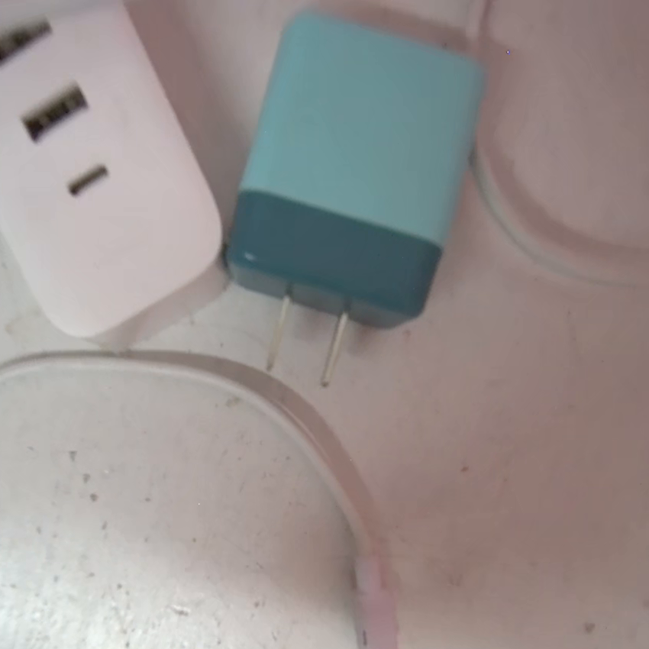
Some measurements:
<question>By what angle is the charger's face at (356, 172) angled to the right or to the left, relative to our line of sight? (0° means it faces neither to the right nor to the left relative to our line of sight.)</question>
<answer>right by 12°</answer>
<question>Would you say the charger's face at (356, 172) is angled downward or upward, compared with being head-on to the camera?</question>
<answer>up</answer>
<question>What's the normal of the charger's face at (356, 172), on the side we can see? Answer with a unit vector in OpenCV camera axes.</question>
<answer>x=0.16, y=-0.14, z=-0.98</answer>
